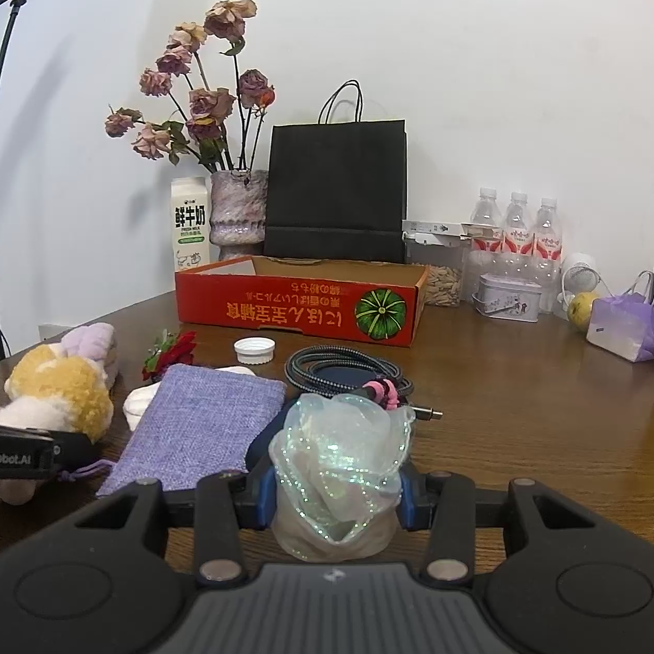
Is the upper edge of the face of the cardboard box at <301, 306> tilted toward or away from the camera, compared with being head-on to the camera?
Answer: Toward the camera.
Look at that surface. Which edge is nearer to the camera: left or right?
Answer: The right edge.
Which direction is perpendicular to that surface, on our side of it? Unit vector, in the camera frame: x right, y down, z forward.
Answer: x=-0.30, y=0.30, z=-0.91
